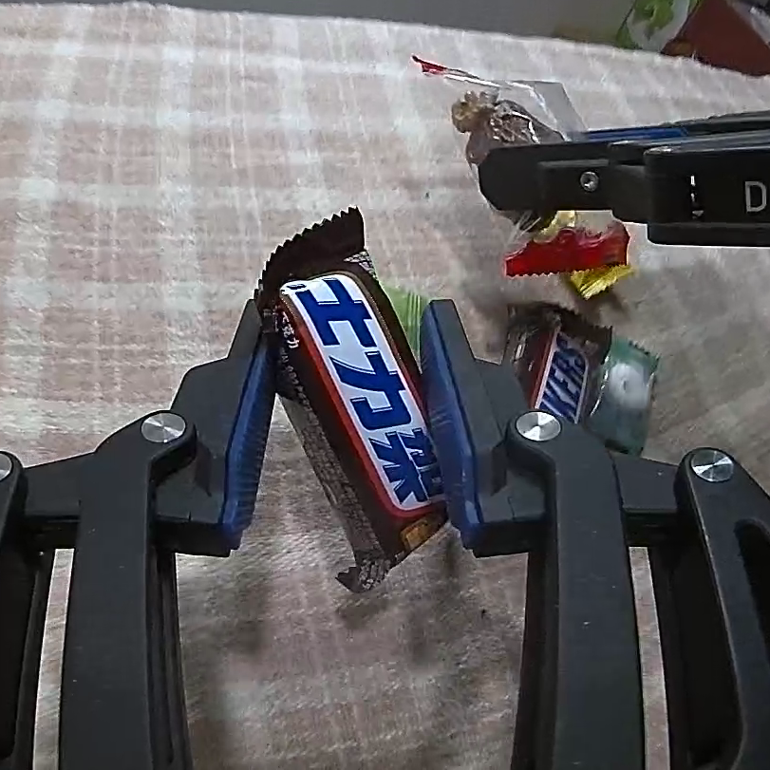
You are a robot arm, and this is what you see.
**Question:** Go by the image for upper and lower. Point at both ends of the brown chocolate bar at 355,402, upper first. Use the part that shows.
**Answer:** 299,223 and 414,576

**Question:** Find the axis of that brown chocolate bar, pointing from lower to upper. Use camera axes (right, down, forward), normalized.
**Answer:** (-0.31, -0.95, -0.02)

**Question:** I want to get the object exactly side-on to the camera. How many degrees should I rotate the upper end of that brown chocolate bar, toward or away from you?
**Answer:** turn it away from me by 2°

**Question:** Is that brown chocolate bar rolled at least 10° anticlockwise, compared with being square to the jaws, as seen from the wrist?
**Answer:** yes

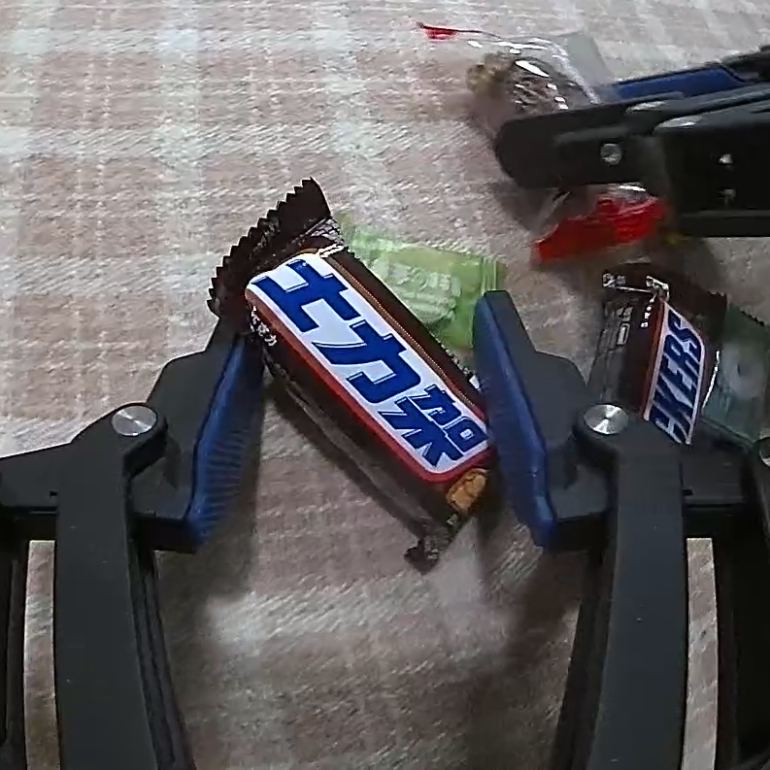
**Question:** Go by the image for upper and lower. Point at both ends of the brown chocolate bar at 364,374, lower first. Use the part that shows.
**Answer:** 485,523 and 249,218

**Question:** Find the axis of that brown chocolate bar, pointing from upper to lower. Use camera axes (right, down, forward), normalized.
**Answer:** (0.61, 0.80, 0.01)

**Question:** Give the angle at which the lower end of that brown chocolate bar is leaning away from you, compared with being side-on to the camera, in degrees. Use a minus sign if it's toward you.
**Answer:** -2

